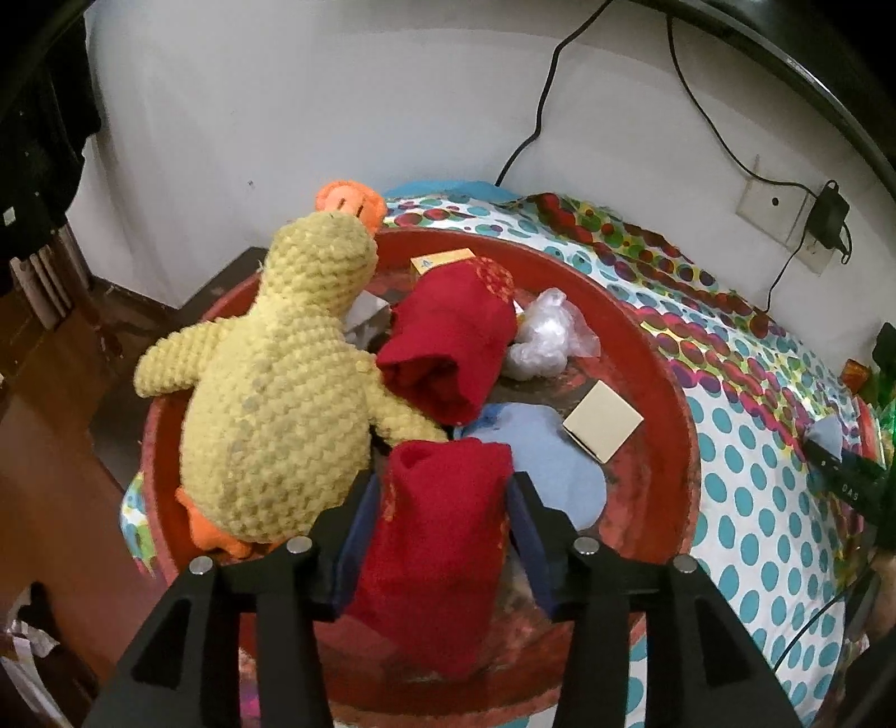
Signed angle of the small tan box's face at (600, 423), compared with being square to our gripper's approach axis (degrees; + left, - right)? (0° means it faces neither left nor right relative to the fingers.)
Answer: 29
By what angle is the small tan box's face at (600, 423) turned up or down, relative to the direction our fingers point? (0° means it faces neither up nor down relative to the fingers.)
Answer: 25° up
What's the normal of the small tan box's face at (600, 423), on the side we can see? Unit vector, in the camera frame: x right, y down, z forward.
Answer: [-0.41, -0.21, -0.89]
